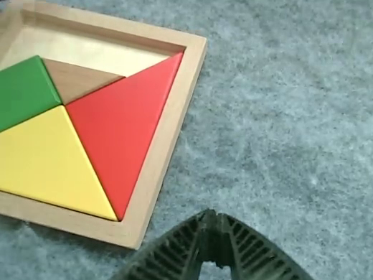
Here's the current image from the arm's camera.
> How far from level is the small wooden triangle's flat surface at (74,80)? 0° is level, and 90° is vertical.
1°.
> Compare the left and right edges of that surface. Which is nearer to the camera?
The right edge.
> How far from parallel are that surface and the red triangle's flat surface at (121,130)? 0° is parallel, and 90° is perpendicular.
1°.
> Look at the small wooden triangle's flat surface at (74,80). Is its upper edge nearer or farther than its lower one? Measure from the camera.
Farther.
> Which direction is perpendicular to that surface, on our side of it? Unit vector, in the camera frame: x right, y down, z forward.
(-0.10, -0.41, -0.91)
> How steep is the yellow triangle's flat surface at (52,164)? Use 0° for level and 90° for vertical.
2°.
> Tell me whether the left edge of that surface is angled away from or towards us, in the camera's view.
Away from us.
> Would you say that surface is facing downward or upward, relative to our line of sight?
Upward.
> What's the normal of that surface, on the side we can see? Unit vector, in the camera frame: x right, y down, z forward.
(-0.11, -0.39, -0.91)
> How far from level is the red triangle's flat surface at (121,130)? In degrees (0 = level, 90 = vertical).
2°.
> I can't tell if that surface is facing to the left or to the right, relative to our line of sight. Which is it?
To the left.
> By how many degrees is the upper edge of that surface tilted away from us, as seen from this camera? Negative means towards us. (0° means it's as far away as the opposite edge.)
26
